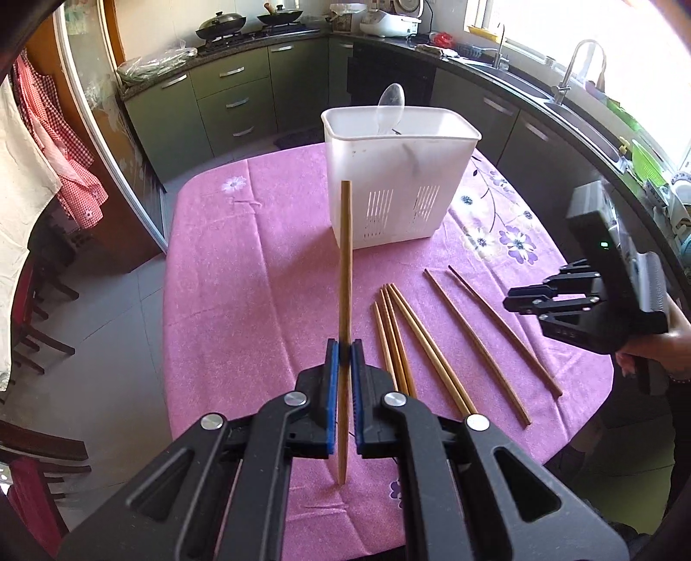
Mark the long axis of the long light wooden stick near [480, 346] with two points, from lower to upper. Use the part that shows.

[528, 425] and [424, 269]

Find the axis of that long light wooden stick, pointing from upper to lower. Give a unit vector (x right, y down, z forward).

[0.49, 0.76, -0.42]

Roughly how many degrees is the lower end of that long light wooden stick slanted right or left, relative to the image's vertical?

34° right.

